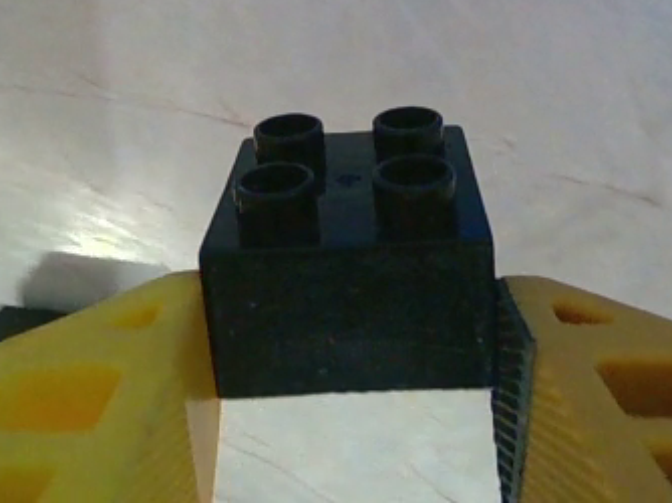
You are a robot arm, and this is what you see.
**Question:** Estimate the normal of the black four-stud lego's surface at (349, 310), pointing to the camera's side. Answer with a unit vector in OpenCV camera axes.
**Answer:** (-0.07, 0.50, -0.87)

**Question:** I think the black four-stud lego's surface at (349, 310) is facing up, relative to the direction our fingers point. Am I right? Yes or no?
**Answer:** Yes

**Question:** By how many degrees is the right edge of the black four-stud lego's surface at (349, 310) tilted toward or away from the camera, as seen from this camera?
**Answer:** Toward by 4 degrees

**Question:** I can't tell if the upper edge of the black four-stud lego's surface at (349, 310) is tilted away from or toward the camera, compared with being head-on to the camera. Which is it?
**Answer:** Toward

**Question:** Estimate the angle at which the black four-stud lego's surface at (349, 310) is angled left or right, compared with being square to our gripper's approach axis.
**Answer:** Left by 3 degrees

